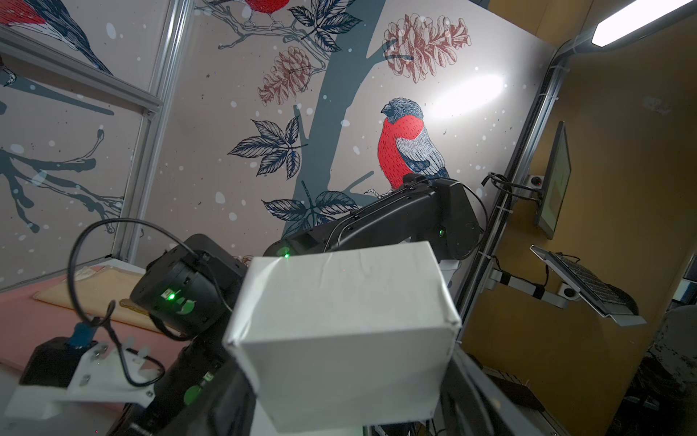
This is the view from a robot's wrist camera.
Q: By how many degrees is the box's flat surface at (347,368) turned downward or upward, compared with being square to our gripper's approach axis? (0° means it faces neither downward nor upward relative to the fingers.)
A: Downward by 3 degrees.
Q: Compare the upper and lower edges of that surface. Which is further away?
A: The lower edge.
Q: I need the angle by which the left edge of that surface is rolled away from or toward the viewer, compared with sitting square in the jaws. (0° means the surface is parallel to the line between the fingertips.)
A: Toward the viewer by 2 degrees.
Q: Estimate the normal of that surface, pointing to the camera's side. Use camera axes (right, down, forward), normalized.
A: (0.05, 0.52, -0.85)
